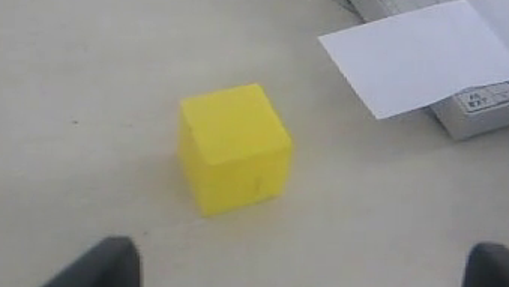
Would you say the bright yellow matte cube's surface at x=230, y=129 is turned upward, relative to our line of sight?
yes

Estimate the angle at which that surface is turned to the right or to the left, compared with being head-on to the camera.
6 degrees right

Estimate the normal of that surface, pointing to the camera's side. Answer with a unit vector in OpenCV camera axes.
x=0.10, y=-0.62, z=-0.78

